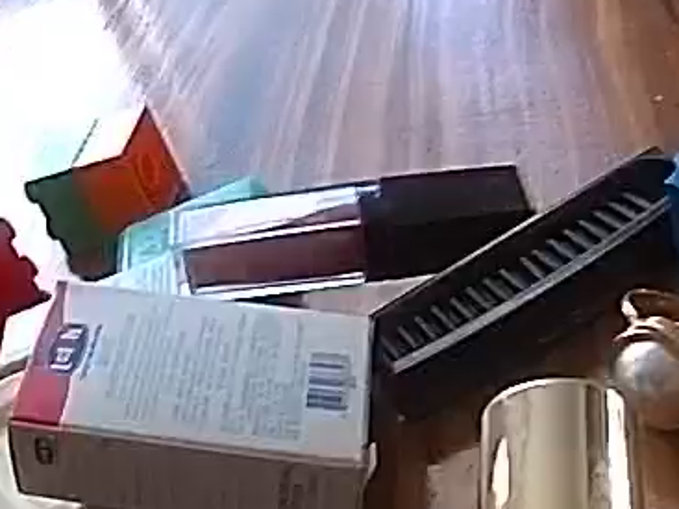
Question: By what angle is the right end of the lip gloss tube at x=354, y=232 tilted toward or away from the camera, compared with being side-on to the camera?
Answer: 4 deg away

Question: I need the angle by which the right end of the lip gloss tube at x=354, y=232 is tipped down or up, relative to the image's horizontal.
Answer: 9 deg up

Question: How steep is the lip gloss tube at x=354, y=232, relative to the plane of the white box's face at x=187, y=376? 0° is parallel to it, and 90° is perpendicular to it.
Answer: 10 deg

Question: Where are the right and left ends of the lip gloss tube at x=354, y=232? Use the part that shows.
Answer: x=531, y=203 and x=177, y=261

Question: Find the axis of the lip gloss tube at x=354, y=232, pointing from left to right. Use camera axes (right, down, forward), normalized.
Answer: (0.98, -0.16, 0.06)

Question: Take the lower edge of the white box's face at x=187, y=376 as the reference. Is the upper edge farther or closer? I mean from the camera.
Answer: farther

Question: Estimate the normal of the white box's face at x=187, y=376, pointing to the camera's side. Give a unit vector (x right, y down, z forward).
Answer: (0.08, -0.77, -0.63)

